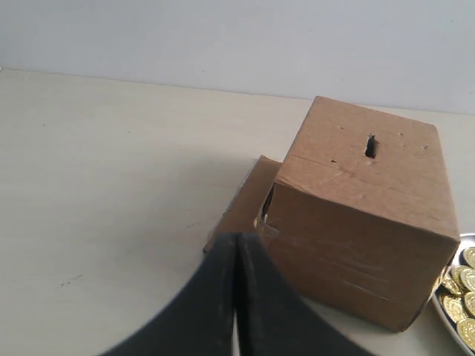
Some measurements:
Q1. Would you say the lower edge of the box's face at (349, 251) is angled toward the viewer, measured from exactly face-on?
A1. No

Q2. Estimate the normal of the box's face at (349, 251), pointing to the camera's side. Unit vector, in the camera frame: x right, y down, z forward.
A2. (-0.33, 0.50, -0.80)

